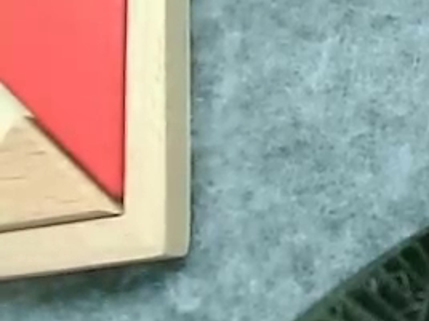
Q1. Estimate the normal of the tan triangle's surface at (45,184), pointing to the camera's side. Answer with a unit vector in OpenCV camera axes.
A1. x=-0.55, y=-0.09, z=-0.83

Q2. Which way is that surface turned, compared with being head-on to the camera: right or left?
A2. Left

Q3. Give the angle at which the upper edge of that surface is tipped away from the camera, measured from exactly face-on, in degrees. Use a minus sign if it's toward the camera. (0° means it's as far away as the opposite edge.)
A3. 6

